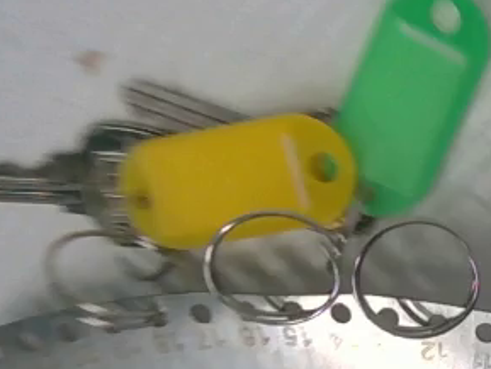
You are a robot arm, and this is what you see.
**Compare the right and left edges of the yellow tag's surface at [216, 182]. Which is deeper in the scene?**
the left edge

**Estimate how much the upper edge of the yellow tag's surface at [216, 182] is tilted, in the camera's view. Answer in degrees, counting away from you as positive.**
-6

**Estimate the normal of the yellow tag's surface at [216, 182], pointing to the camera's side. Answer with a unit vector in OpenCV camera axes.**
[-0.42, 0.10, -0.90]

